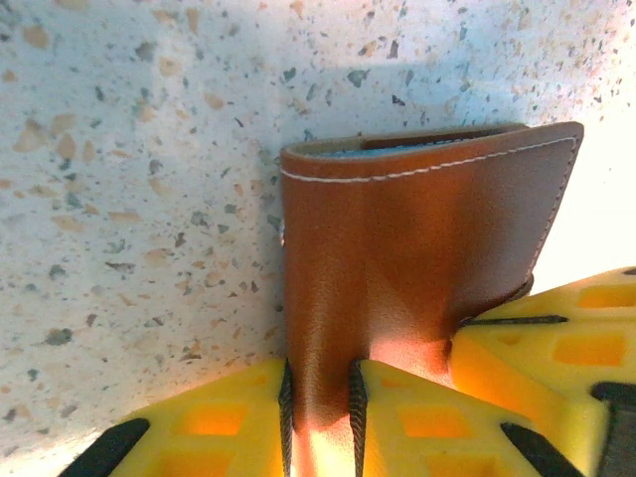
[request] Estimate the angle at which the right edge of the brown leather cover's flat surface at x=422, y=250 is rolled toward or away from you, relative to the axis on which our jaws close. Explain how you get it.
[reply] Normal (right, down, forward): x=0.48, y=0.44, z=-0.76
Line between the fingertips: x=1.00, y=0.00, z=-0.02
Result: away by 30°
